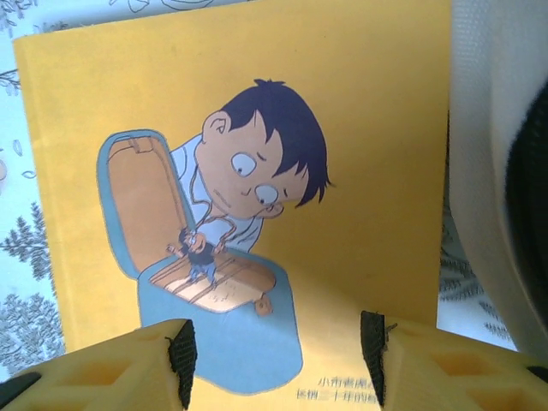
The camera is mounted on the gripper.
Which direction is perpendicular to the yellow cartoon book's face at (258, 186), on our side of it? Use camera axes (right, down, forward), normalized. x=-0.25, y=0.20, z=-0.95
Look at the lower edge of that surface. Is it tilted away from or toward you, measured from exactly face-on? Away from me.
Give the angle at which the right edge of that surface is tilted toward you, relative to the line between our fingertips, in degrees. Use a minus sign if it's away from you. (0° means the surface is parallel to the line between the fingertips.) 14
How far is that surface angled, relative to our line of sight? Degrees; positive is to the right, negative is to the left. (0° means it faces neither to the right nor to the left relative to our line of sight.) -17
